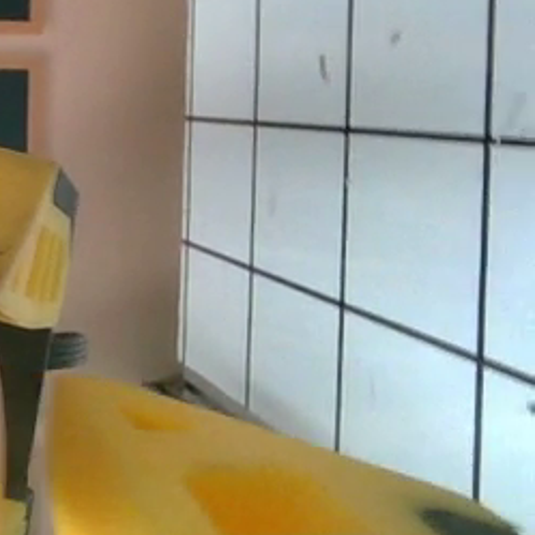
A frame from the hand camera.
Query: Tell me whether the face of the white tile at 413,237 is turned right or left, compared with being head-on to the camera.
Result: left
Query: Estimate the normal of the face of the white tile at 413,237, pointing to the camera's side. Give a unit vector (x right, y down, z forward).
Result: (-0.88, 0.03, -0.48)
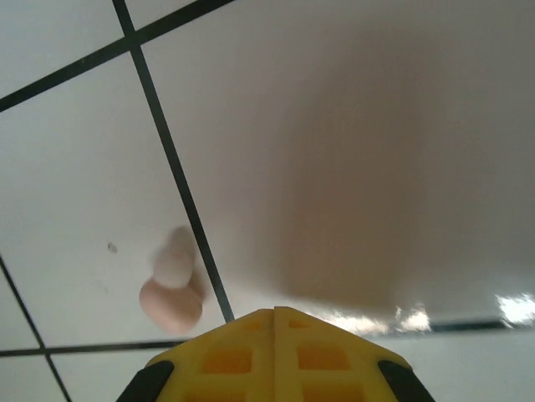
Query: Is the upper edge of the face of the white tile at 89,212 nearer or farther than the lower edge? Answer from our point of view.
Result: nearer
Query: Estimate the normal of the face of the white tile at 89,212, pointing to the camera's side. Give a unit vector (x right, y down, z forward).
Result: (-0.29, 0.27, -0.92)
